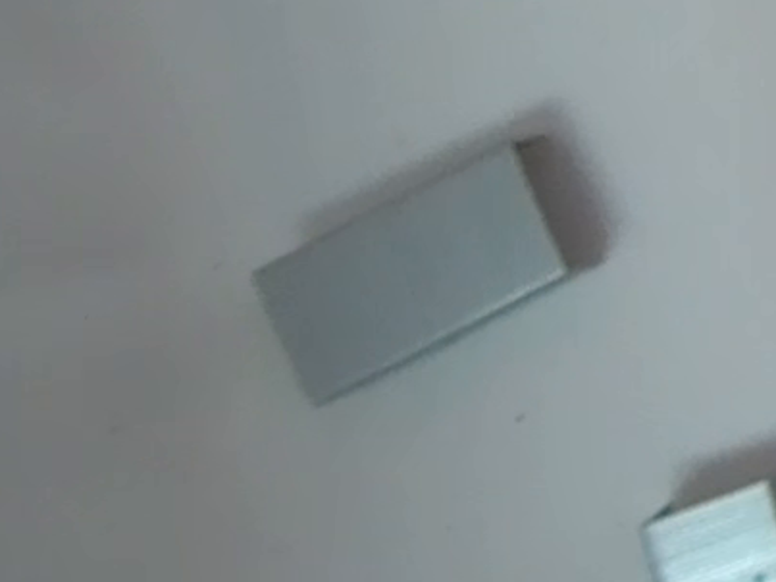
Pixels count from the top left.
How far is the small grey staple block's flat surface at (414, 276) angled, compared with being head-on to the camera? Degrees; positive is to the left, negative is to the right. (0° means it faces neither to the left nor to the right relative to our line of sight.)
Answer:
33
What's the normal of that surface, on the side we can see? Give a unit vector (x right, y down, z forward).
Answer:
[-0.54, 0.29, -0.79]
